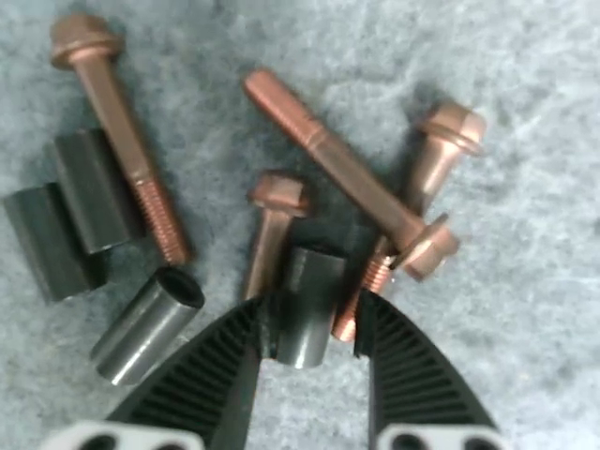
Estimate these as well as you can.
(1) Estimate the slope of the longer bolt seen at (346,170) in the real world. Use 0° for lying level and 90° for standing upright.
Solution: 4°
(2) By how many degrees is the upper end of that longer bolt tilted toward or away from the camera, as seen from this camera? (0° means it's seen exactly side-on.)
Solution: 6° away
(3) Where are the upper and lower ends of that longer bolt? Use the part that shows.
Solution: (250,73) and (439,265)
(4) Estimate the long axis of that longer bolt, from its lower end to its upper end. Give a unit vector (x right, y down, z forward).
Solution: [-0.69, -0.72, 0.08]
